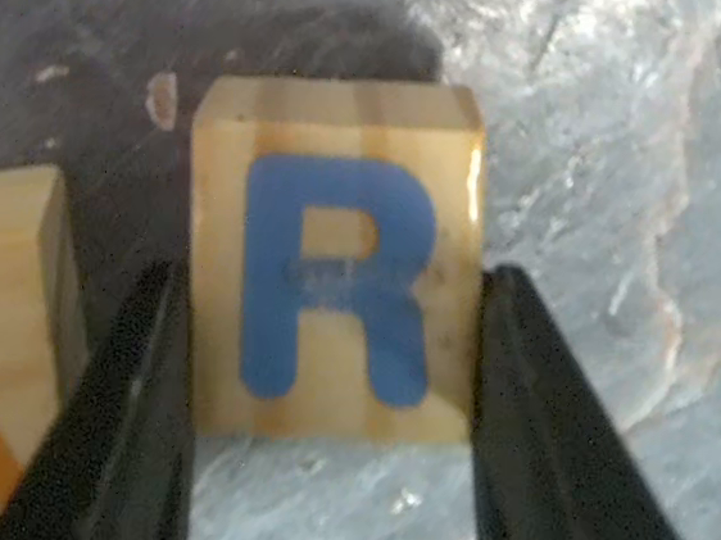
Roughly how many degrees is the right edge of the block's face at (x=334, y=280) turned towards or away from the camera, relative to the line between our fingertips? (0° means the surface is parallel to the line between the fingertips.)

away by 1 degree

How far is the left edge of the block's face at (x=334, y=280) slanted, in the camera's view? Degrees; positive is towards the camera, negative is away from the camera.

2

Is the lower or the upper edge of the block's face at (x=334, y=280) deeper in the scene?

lower

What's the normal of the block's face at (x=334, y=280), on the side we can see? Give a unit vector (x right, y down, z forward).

x=0.06, y=0.47, z=-0.88

